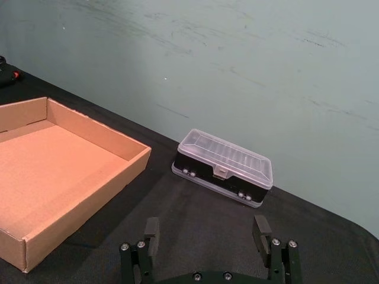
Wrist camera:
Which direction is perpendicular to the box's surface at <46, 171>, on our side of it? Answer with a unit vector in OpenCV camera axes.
[0.31, -0.85, -0.43]
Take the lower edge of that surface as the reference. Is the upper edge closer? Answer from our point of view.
No.
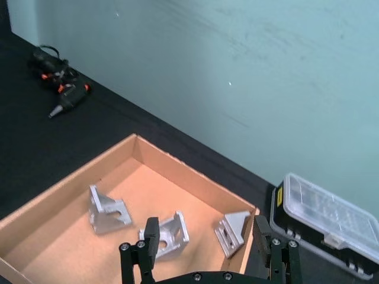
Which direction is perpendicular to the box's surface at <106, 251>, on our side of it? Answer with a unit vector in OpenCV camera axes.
[0.34, -0.76, -0.56]
